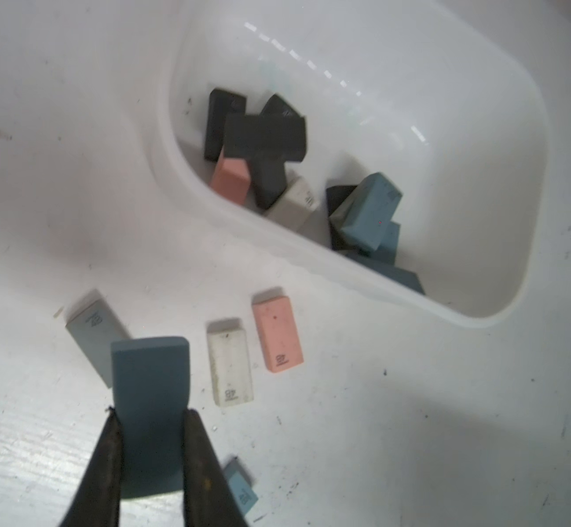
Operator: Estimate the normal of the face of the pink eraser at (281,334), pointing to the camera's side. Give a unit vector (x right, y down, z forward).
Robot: x=0.58, y=-0.03, z=-0.81
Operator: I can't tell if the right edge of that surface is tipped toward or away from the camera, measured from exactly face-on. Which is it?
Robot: away
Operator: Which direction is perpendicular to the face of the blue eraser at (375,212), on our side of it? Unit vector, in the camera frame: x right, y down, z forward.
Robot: x=0.60, y=-0.03, z=-0.80
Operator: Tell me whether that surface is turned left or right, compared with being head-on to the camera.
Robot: right
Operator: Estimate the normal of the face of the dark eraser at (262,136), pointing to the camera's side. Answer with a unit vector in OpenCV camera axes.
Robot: x=0.35, y=-0.22, z=-0.91
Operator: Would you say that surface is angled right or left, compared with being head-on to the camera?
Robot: right
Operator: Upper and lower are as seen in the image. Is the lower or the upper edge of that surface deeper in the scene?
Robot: upper
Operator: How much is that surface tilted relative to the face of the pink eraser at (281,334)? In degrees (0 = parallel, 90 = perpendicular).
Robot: 18 degrees
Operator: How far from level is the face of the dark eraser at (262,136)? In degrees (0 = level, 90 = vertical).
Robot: 19 degrees
